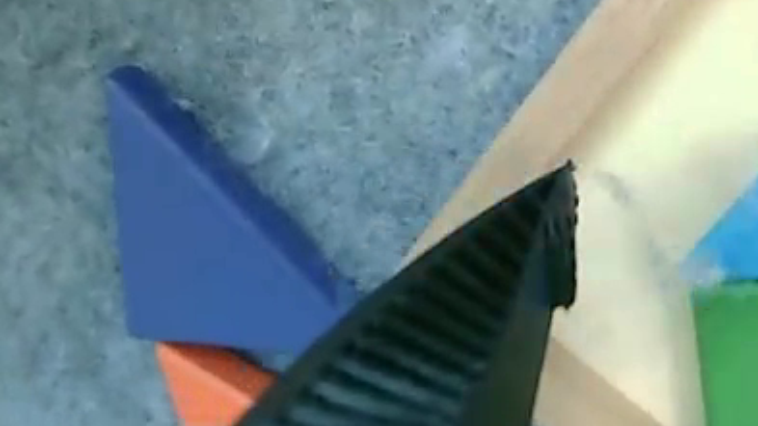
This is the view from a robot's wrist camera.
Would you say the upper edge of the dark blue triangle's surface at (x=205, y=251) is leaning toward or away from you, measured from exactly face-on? Toward
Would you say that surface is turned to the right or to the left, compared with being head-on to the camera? Left
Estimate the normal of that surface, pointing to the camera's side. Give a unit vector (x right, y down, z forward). x=-0.39, y=0.33, z=-0.86
